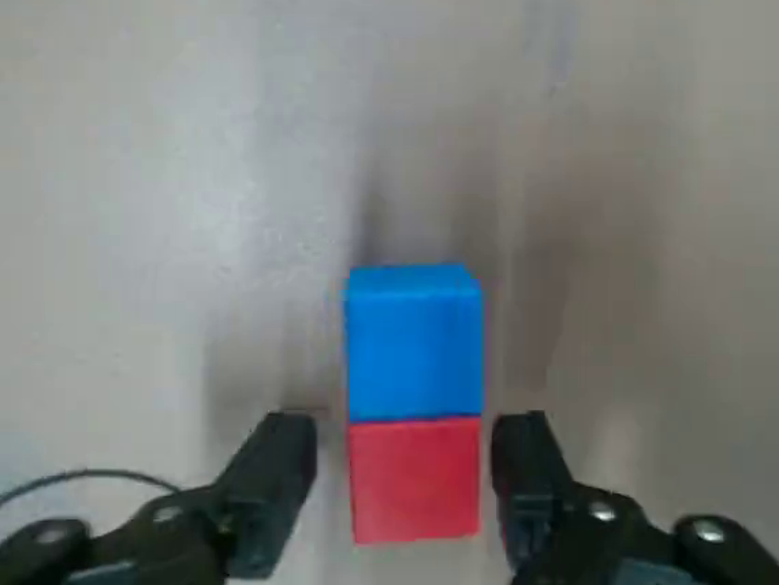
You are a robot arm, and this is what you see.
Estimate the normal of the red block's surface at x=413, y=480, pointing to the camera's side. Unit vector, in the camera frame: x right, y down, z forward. x=0.00, y=0.18, z=-0.98
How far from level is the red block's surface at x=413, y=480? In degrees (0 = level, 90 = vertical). 1 deg
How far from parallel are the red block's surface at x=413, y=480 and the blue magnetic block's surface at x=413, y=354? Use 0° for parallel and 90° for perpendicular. 2 deg
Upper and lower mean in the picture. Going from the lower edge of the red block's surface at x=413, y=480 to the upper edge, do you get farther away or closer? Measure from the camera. Closer
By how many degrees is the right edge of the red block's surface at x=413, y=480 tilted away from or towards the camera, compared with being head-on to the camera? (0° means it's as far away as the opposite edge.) 3 deg away
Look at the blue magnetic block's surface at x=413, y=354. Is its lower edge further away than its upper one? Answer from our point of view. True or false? True
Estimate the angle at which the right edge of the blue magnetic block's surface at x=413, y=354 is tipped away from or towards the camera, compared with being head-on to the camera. 2 deg away
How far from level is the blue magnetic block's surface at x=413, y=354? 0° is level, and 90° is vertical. 3 deg
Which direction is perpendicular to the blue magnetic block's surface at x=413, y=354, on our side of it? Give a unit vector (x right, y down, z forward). x=0.00, y=0.14, z=-0.99
